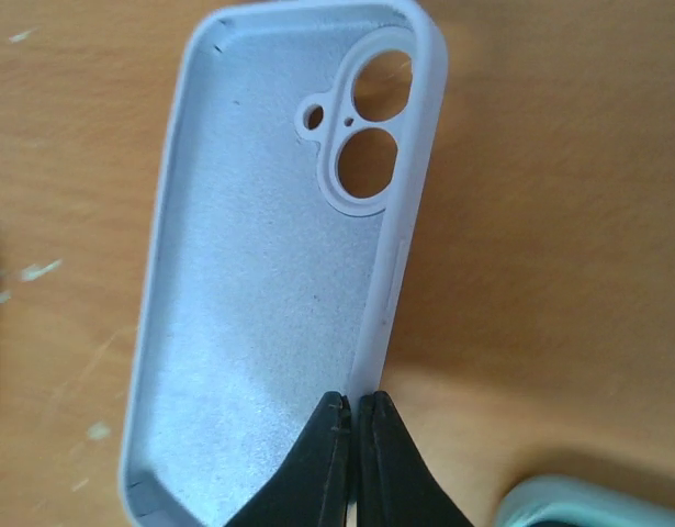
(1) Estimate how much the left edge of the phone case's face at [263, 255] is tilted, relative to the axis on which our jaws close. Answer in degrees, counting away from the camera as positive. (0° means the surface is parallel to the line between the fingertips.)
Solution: 21
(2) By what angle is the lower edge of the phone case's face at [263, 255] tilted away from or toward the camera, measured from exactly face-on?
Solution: 0 degrees.
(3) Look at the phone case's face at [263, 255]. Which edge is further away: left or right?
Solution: Left.
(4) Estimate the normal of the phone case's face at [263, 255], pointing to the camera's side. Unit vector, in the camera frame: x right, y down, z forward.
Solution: (-0.41, 0.02, -0.91)
